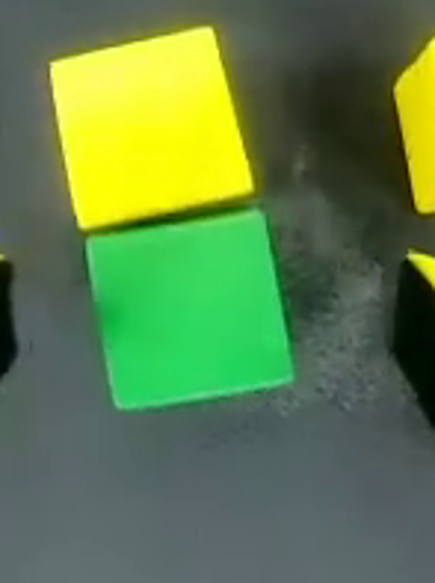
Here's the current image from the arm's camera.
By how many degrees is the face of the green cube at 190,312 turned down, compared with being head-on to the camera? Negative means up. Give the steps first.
Normal (right, down, forward): x=-0.02, y=0.05, z=-1.00
Result: 5
